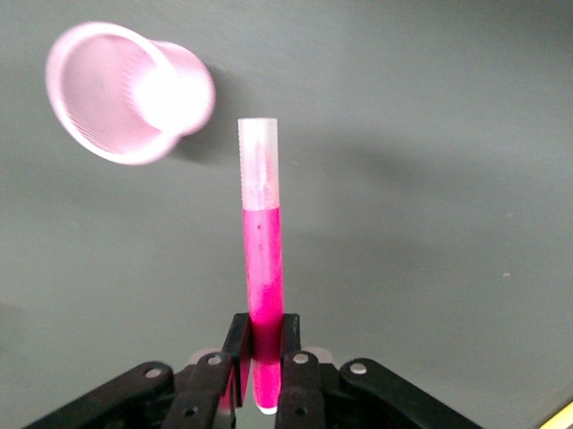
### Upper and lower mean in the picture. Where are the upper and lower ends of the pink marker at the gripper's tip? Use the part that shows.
<256, 118> and <272, 413>

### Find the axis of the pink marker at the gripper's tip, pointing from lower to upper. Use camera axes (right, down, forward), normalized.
(-0.04, -0.99, -0.12)

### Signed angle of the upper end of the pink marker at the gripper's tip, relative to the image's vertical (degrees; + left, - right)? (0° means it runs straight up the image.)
3

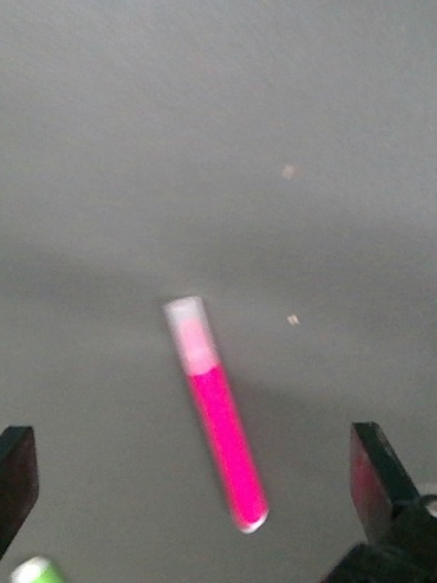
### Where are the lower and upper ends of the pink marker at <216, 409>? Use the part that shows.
<257, 530> and <179, 299>

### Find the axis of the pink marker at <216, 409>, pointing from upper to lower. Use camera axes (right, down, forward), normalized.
(0.29, 0.91, 0.30)

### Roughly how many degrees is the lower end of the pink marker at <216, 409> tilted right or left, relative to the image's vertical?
19° right

